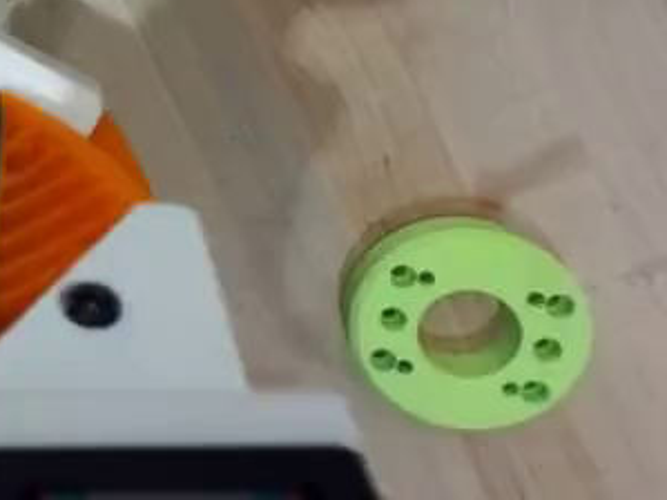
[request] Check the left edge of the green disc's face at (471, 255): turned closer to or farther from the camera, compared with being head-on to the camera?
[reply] closer
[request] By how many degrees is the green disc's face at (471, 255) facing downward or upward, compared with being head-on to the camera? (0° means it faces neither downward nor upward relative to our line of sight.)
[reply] 21 degrees down
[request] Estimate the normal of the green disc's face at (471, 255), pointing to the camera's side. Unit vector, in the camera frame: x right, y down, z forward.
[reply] [0.17, 0.35, -0.92]
